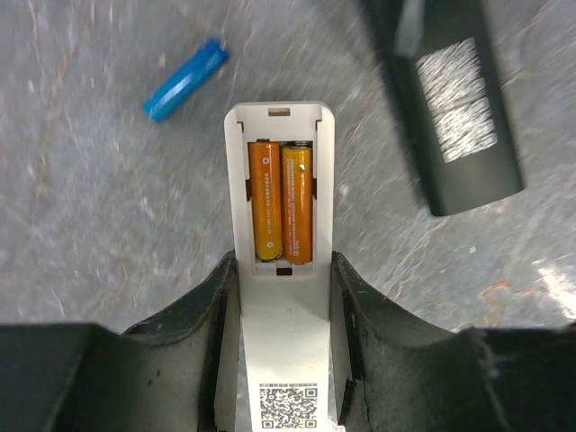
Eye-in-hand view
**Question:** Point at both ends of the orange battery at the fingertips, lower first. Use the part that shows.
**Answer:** [269, 259] and [264, 141]

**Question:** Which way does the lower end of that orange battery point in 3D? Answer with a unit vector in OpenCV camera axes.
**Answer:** (0.02, 0.94, 0.35)

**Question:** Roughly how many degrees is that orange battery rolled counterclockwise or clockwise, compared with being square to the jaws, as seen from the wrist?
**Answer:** CCW by 1 deg.

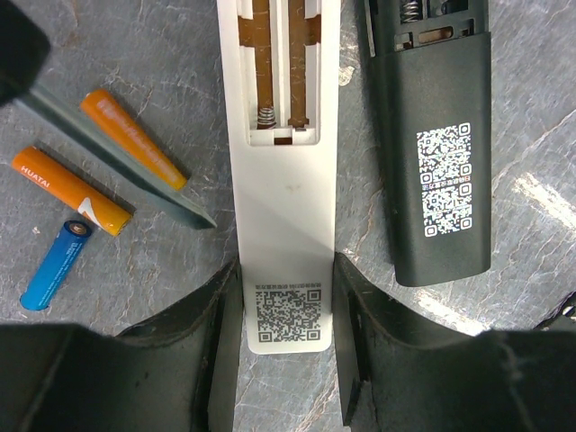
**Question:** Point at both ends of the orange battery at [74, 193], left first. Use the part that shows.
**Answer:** [19, 153] and [123, 227]

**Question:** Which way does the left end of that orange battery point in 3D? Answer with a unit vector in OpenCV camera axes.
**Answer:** (-0.75, -0.62, -0.24)

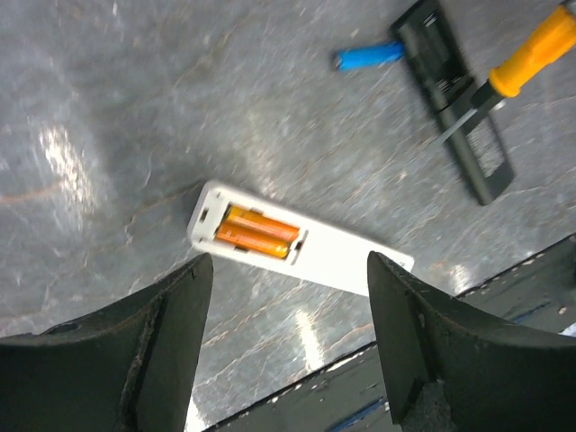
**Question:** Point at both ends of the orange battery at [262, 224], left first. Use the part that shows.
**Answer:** [227, 212] and [297, 236]

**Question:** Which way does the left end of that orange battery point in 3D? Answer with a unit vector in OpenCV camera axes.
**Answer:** (-0.84, -0.32, -0.44)

